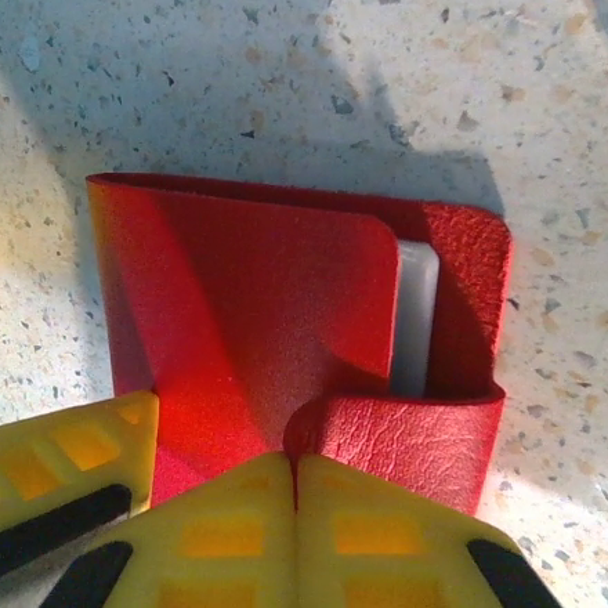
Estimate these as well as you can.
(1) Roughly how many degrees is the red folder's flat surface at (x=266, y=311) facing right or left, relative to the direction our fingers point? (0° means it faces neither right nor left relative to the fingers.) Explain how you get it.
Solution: Normal (right, down, forward): x=-0.47, y=0.33, z=-0.82
Fingers: x=-0.02, y=-0.48, z=0.88
Result: 29 deg left
